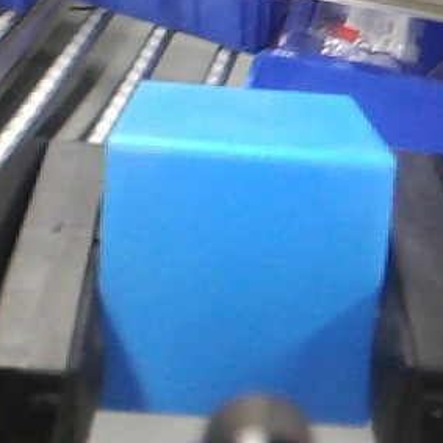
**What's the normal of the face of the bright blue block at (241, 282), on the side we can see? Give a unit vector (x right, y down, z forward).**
x=0.00, y=0.54, z=-0.84

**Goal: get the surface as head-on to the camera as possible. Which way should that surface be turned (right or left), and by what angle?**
turn it left by 1 deg

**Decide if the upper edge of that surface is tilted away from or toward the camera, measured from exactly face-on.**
toward

